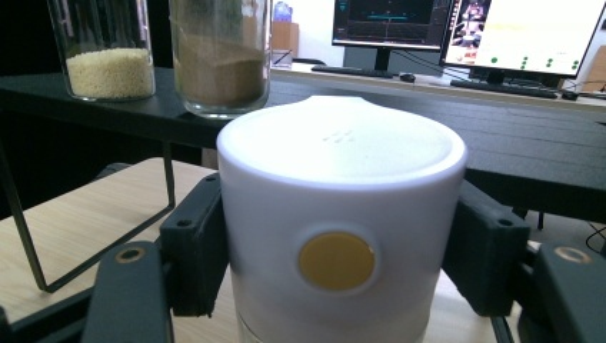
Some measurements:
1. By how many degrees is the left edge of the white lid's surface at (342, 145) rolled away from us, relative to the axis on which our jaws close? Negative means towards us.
-1
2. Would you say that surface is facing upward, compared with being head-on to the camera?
yes
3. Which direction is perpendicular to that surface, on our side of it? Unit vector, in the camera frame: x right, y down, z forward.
x=0.02, y=-0.87, z=-0.49
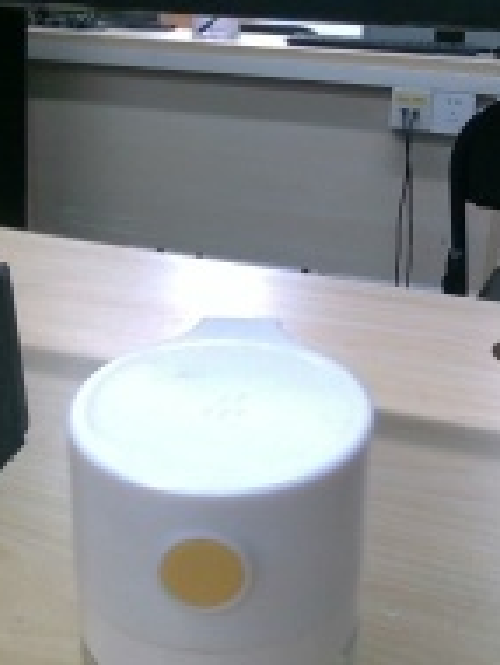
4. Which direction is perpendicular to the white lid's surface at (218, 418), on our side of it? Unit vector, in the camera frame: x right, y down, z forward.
x=0.01, y=-0.90, z=-0.43
